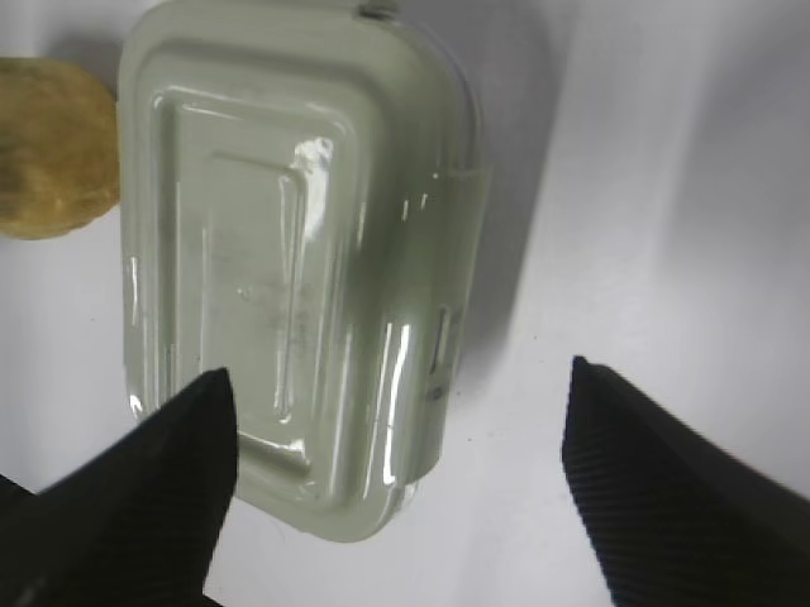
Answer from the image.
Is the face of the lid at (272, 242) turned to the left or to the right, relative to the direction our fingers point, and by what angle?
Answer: 28 deg left
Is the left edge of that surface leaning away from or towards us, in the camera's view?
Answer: away
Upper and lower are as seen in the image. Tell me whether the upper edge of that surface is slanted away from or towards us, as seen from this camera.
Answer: towards
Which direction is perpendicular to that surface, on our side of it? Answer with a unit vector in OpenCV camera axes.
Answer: x=-0.45, y=0.30, z=-0.84
